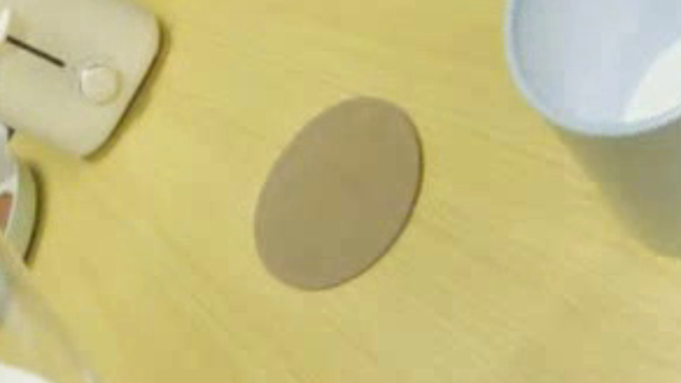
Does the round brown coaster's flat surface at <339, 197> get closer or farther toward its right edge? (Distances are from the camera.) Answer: Closer.
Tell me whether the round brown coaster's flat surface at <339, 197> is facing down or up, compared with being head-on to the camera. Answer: Up.
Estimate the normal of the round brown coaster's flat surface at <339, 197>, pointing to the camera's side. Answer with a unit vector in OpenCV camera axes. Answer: (-0.65, -0.40, -0.65)
